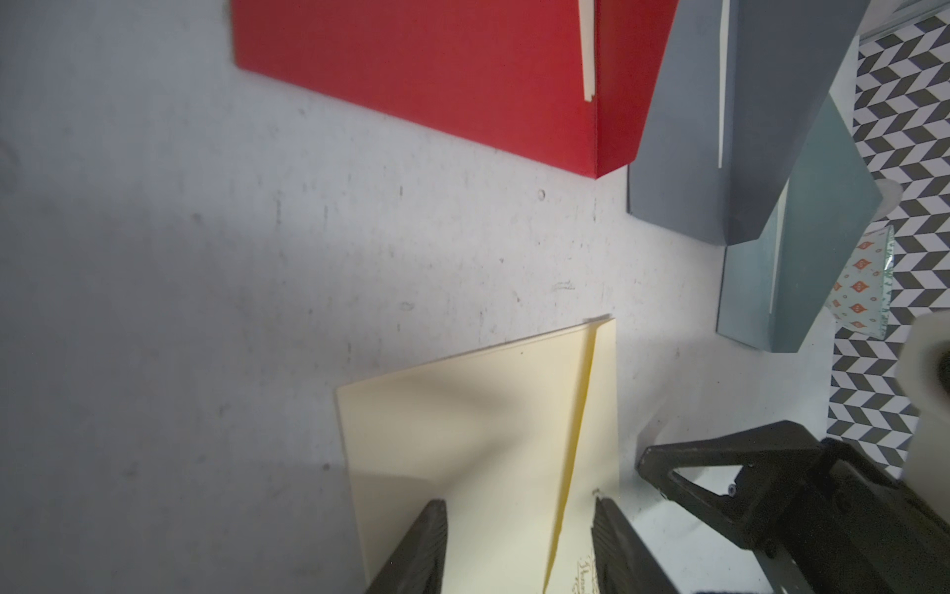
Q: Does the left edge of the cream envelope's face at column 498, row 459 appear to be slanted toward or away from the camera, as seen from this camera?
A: Toward the camera
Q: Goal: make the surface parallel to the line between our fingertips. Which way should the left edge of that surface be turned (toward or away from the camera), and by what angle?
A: Turn it away from the camera by 38°
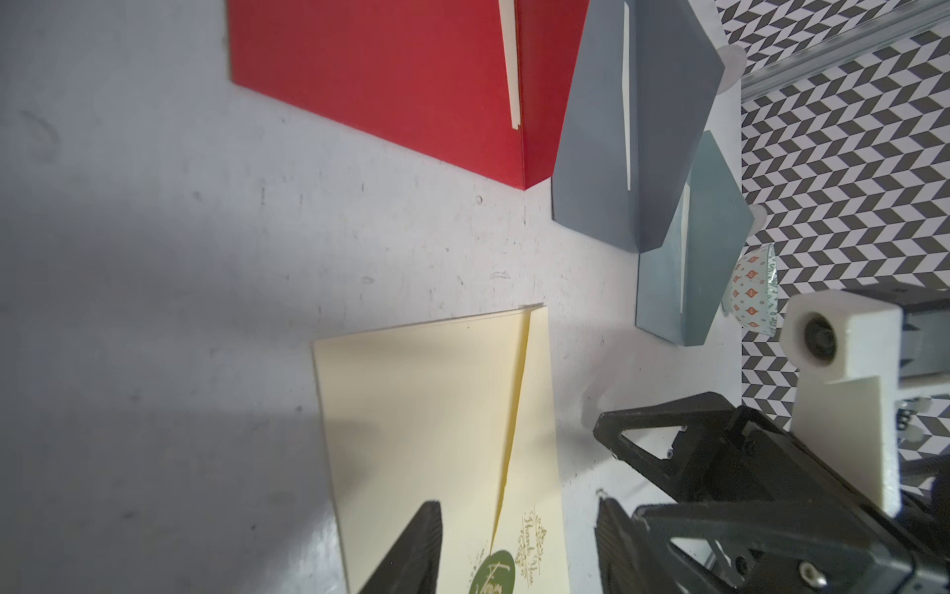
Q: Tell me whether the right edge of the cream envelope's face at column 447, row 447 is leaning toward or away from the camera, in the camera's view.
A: Away from the camera
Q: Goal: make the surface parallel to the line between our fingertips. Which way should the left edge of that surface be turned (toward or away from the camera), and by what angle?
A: Turn it away from the camera by 46°
